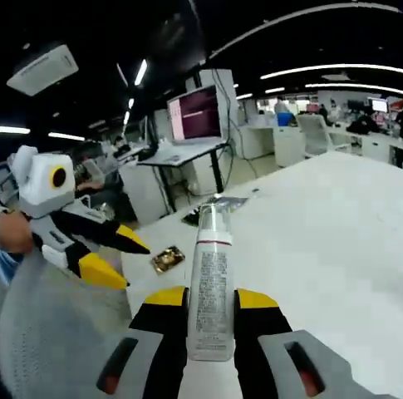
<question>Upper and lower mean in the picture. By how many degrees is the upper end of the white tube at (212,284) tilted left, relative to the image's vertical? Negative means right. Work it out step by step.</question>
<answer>Ends: upper (212,204); lower (211,361)
Result: 0</answer>
